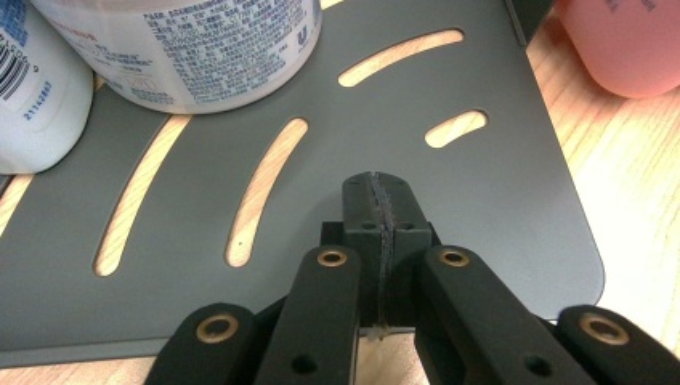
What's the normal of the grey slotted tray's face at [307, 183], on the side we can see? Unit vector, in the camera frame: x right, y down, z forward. x=0.00, y=-0.39, z=-0.92
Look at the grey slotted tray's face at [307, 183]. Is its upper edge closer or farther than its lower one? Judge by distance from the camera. farther
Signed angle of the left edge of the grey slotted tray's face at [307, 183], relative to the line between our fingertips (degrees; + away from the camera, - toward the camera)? 0
